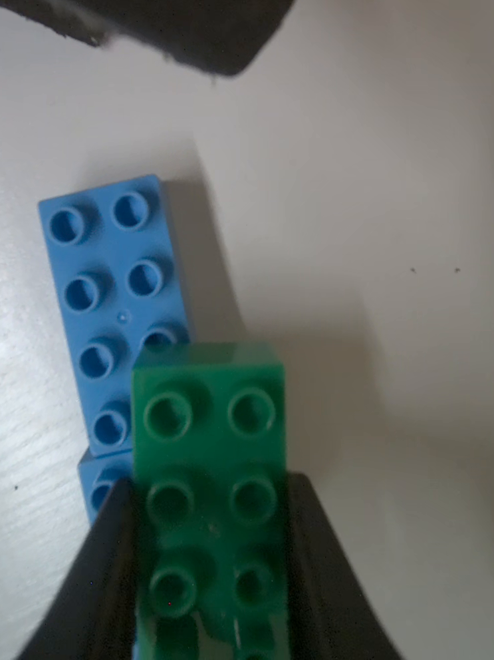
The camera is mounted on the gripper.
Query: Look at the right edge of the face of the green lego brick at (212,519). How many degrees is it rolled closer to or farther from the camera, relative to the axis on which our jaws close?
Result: 0°
